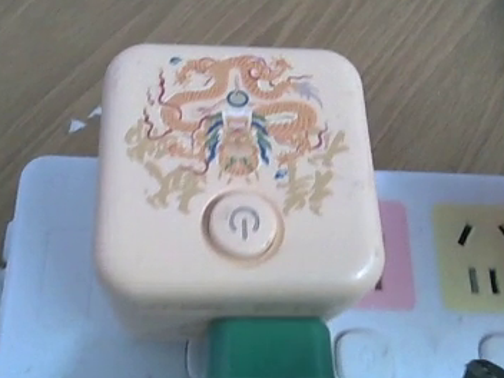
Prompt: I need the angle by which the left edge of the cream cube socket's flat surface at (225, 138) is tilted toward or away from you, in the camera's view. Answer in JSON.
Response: {"direction": "toward", "degrees": 6}

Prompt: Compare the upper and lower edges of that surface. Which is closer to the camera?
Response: the lower edge

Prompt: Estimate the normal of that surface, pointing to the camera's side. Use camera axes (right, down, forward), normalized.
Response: [0.13, -0.39, -0.91]

